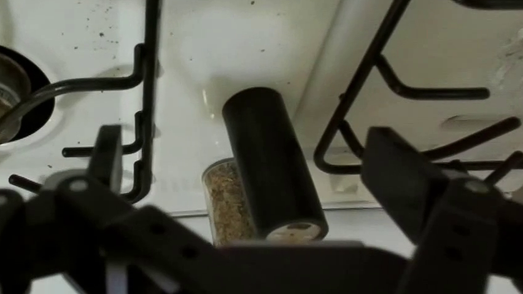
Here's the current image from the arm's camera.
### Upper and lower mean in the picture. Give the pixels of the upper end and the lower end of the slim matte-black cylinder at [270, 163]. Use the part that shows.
[247, 89] and [295, 243]

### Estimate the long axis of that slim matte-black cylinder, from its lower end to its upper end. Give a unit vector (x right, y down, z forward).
[-0.24, -0.83, 0.50]

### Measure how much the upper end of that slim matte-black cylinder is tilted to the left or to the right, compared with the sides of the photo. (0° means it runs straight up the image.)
To the left by 18°.

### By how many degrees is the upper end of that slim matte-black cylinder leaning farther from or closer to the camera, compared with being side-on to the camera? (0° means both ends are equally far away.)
Farther from the camera by 29°.

